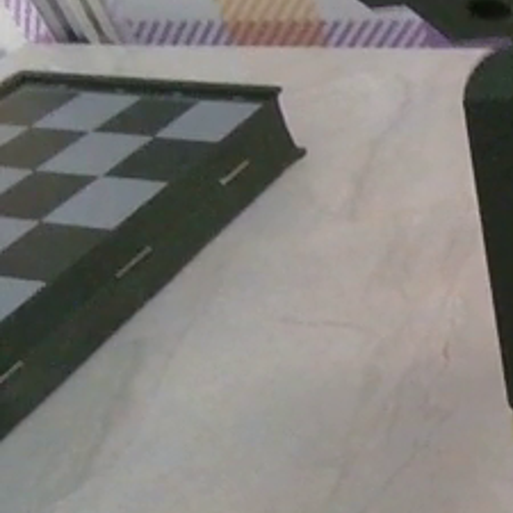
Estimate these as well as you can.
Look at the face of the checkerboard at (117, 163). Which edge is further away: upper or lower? the upper edge
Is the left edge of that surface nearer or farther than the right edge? farther
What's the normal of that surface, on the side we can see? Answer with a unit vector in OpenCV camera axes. (-0.33, -0.79, -0.51)
